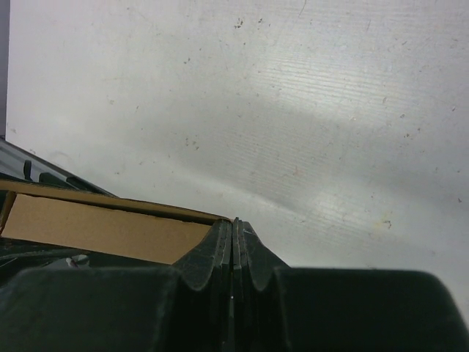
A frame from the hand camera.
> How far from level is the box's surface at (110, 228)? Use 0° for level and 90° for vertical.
33°
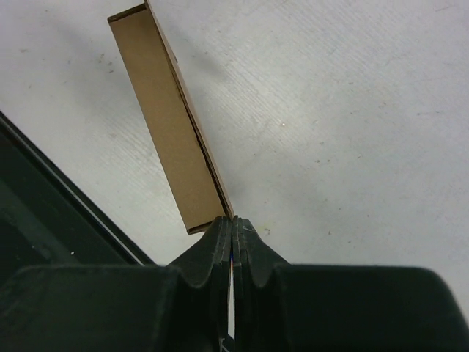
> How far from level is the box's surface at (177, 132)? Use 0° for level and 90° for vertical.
1°
